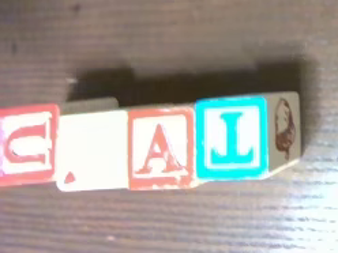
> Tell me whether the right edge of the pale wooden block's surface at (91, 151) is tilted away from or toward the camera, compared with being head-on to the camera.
Toward.
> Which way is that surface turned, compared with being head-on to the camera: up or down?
Down.
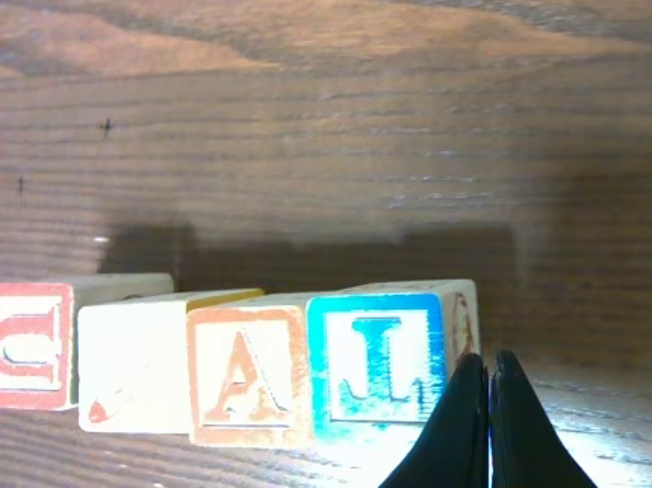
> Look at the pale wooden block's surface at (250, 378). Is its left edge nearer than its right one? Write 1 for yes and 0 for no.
0
